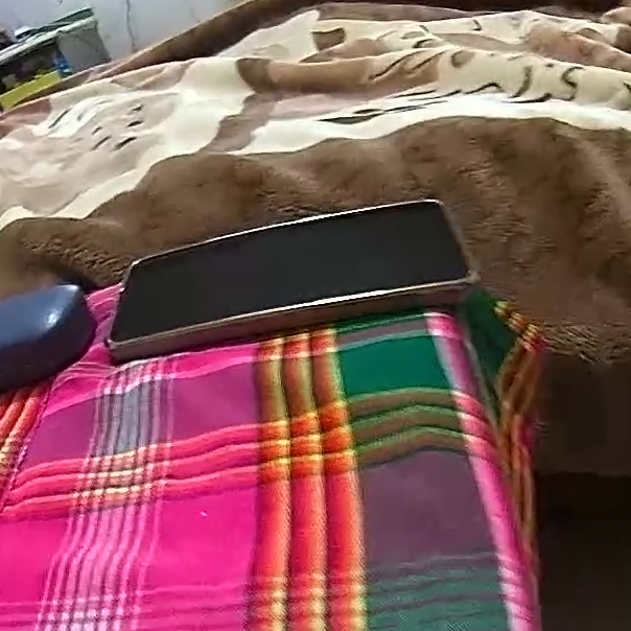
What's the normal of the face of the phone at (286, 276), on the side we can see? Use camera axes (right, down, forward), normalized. [-0.20, -0.78, -0.59]
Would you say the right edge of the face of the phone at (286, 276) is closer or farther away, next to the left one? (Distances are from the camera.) Closer
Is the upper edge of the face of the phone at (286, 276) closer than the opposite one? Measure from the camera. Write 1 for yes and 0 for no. 0
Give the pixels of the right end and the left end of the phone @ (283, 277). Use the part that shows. (467, 242) and (101, 326)
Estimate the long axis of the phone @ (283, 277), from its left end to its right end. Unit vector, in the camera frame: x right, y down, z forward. [0.97, -0.23, -0.04]
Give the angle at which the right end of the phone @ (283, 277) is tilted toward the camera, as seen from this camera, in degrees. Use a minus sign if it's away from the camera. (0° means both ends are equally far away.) 4
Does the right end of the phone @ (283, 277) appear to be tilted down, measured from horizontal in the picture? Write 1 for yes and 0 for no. 0
